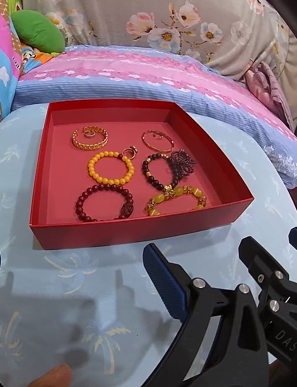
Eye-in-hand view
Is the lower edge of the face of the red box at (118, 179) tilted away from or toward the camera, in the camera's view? Toward
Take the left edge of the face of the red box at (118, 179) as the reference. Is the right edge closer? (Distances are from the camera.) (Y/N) N
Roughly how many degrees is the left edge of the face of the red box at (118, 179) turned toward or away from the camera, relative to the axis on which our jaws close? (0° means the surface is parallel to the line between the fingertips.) Away by 6°
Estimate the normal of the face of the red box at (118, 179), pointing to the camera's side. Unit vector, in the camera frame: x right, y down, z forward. [0.24, -0.63, -0.74]
